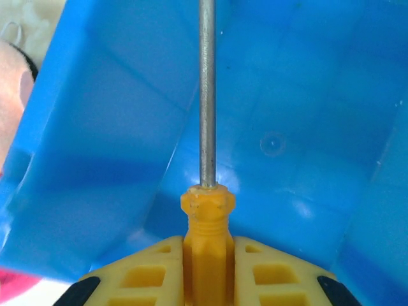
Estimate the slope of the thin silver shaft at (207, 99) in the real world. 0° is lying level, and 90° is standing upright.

9 degrees

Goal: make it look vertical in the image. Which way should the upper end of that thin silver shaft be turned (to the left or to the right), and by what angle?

0 degrees

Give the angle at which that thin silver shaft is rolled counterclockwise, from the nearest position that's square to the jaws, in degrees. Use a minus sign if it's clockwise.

0

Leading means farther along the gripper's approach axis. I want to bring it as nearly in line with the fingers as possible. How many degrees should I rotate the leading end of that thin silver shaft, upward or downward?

turn it down by 71 degrees

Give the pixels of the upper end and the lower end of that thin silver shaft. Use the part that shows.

(206, 0) and (208, 186)

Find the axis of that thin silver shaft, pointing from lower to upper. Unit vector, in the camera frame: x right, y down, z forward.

x=-0.01, y=-0.99, z=-0.10

